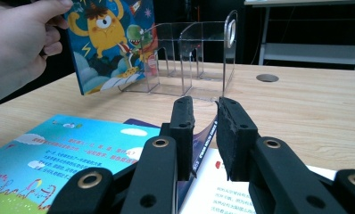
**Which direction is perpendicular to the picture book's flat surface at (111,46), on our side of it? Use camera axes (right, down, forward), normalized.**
[0.83, 0.17, -0.54]

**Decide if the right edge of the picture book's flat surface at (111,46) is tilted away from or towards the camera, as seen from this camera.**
away

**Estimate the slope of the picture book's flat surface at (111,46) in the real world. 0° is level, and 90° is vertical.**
88 degrees

